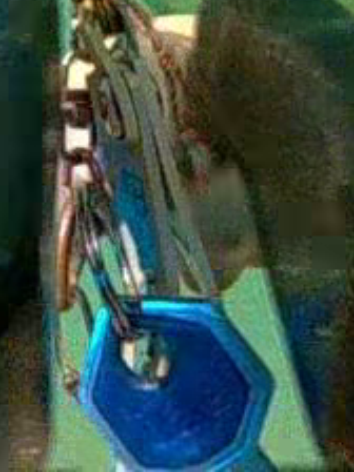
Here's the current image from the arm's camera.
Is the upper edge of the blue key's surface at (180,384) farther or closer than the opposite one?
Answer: Closer
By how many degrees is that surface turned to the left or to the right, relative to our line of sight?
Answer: 4° to the left
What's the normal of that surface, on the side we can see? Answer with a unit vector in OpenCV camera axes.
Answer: x=-0.06, y=0.27, z=-0.96
